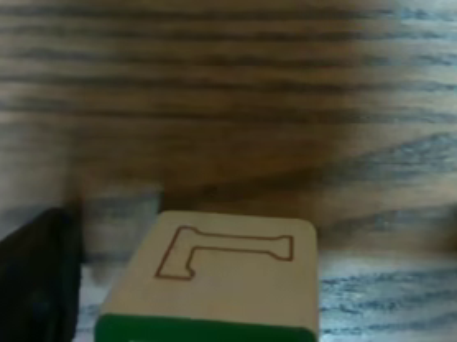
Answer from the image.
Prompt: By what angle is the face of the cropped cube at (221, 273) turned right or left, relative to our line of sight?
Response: right by 1 degree

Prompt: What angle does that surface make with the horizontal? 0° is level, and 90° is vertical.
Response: 88 degrees

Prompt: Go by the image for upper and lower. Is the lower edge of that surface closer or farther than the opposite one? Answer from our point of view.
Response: closer

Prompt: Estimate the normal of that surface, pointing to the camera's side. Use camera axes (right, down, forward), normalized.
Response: (0.02, -0.92, -0.39)

